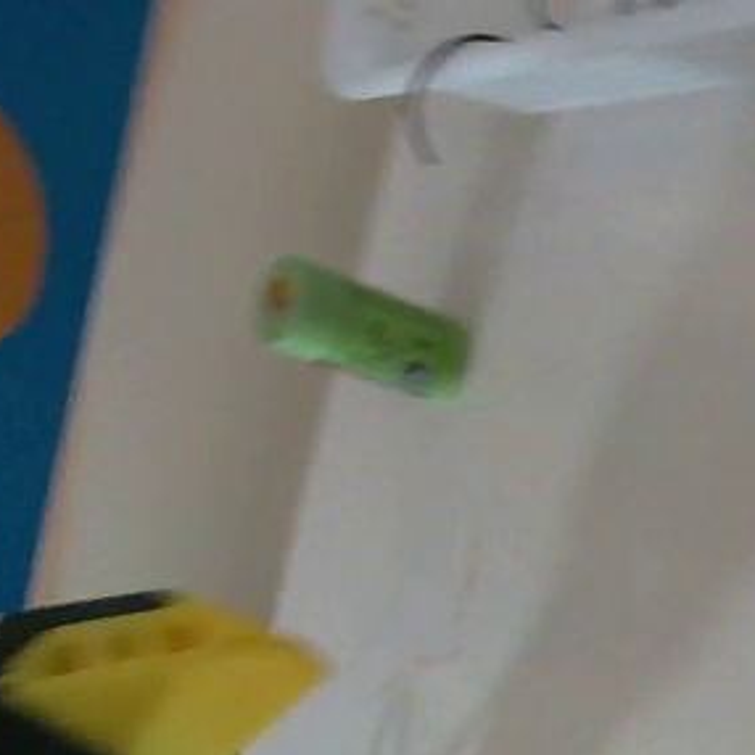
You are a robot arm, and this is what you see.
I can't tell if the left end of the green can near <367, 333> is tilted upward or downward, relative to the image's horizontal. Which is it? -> Up.
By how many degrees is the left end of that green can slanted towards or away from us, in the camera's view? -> Towards by 27 degrees.
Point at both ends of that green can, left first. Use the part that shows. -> <260, 296> and <467, 368>
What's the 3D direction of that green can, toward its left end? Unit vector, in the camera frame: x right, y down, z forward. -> [-0.85, -0.25, -0.47]
